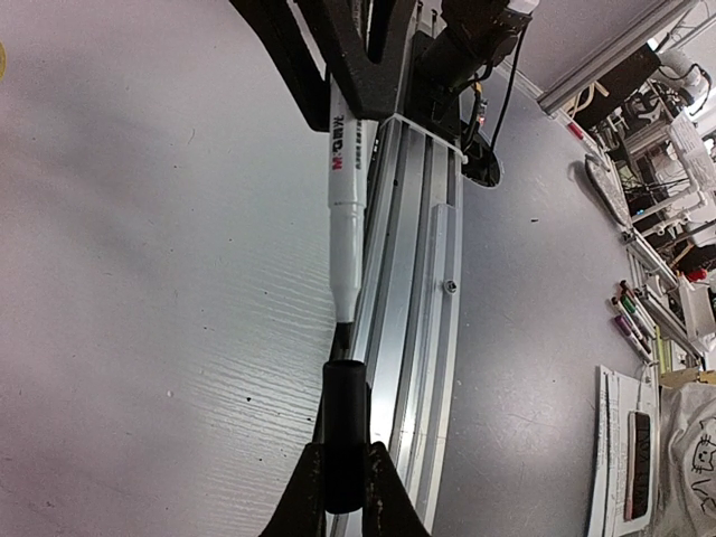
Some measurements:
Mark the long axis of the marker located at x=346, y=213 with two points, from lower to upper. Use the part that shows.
x=345, y=348 and x=347, y=78
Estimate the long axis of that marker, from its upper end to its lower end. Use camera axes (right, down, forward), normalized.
(-0.01, 1.00, -0.02)
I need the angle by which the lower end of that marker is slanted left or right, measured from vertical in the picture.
0 deg.
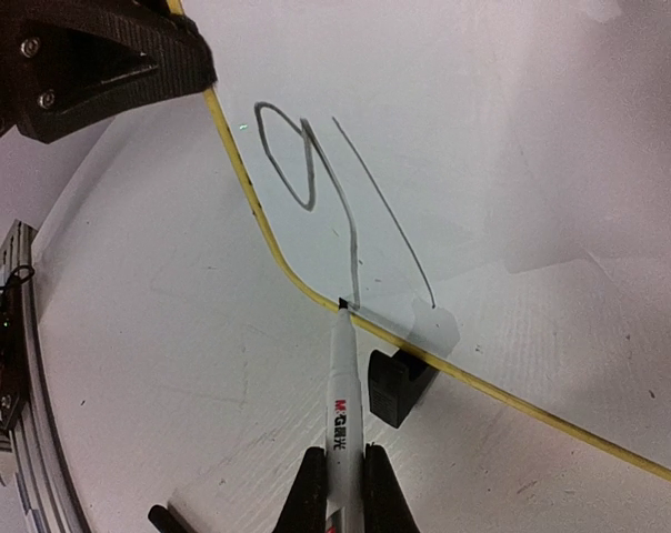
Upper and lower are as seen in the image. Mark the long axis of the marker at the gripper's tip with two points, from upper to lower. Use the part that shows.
x=343, y=299 and x=345, y=532
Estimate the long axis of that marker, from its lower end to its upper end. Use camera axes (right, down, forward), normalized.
(0.01, -0.57, 0.82)
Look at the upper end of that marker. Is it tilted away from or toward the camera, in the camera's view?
Away.
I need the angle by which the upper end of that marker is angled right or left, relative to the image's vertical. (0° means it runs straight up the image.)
0 deg.
